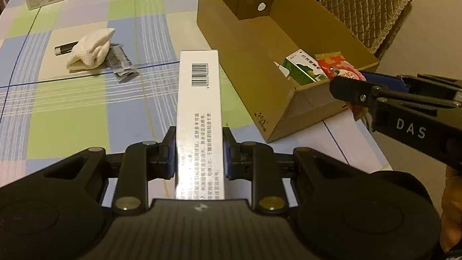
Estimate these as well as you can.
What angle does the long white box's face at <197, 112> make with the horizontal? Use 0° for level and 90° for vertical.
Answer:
12°.
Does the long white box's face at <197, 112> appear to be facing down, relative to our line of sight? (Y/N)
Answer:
N
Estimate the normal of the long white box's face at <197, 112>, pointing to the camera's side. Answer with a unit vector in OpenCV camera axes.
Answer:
[0.08, -0.36, -0.93]
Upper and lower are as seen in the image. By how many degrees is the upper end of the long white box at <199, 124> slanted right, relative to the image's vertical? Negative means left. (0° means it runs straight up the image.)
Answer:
1
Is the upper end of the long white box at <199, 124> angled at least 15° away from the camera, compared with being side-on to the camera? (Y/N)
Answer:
Y
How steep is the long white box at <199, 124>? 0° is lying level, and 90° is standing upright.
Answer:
10°.
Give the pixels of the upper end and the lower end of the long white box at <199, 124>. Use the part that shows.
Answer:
<201, 49> and <197, 199>
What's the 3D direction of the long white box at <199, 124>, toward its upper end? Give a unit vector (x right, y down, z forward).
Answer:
[-0.04, -0.93, 0.35]
